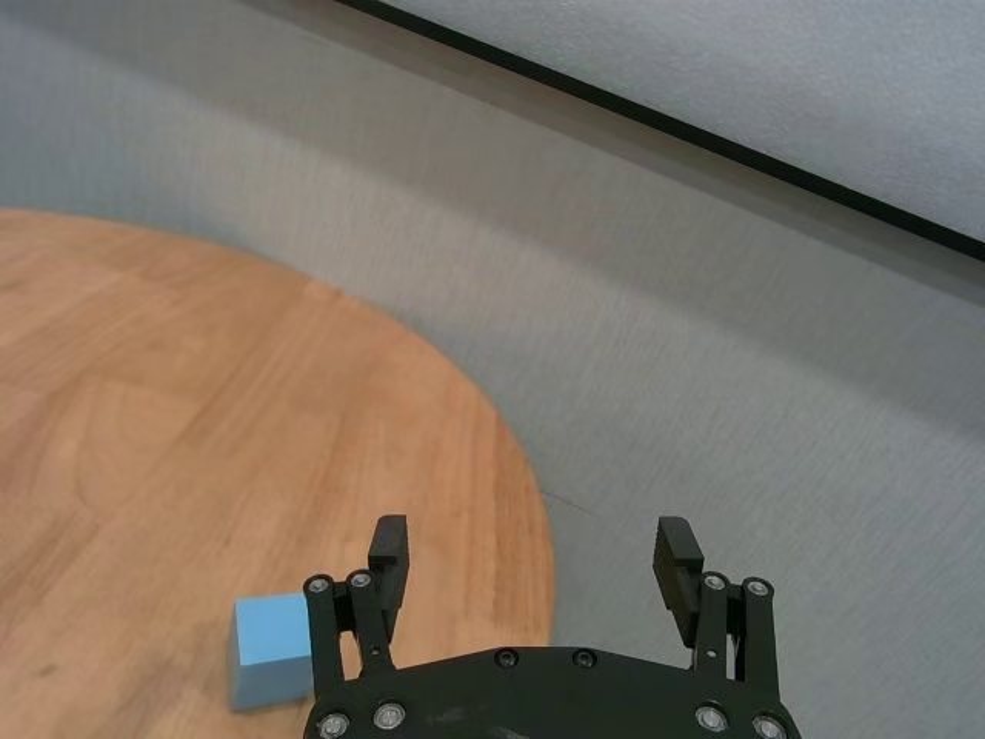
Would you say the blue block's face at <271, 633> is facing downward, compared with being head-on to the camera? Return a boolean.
false
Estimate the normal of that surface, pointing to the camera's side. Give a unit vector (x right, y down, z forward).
[0.33, -0.82, -0.46]
